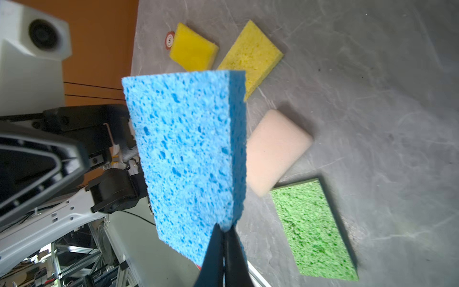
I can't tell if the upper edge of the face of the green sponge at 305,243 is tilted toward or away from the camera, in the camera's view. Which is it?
Toward.
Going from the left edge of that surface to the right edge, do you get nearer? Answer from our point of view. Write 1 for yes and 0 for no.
1
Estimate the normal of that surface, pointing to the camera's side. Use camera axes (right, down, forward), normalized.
(-0.60, 0.11, -0.79)
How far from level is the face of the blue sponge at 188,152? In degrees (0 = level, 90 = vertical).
14°.
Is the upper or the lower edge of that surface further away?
Lower.
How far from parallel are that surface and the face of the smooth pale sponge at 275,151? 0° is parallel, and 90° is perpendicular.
15°.
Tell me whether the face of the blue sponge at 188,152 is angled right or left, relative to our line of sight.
Left.
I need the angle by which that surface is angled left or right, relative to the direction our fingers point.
30° left.
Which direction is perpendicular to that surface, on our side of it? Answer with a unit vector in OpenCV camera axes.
(-0.46, 0.33, -0.83)
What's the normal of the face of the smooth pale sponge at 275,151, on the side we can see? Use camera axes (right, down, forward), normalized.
(-0.59, 0.10, -0.80)
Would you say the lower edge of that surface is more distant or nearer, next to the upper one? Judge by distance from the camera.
More distant.
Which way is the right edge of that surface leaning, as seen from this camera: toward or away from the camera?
Toward.
